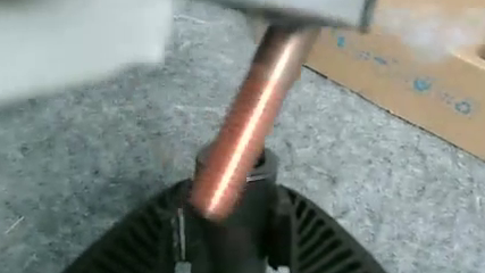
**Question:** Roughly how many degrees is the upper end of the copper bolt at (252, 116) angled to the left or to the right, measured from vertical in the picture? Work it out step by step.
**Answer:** Ends: upper (298, 18); lower (205, 216)
Result: Right by 25 degrees.

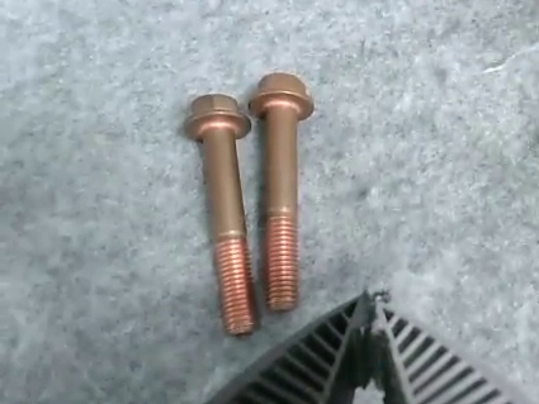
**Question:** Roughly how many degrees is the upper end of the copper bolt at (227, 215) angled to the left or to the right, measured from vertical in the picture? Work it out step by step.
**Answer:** Ends: upper (213, 94); lower (240, 334)
Result: Left by 6 degrees.

